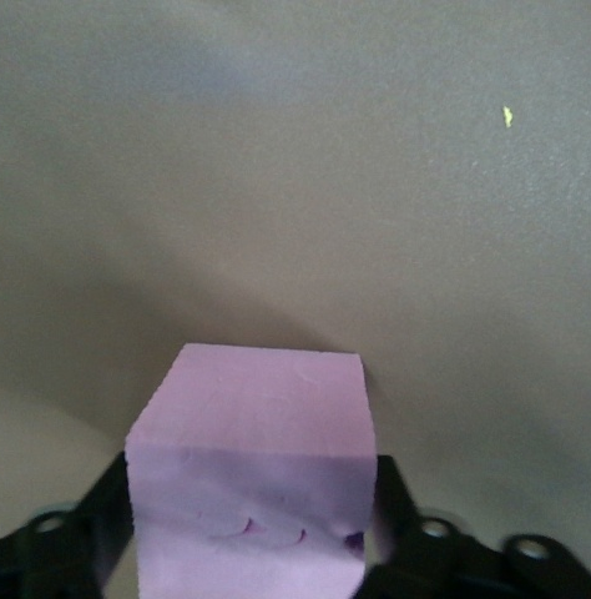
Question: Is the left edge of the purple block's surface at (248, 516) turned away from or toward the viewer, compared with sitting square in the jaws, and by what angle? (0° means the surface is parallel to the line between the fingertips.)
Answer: away from the viewer by 1°

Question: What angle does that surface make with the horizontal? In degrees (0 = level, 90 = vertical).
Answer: 2°

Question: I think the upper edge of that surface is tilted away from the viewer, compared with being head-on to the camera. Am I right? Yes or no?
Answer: no

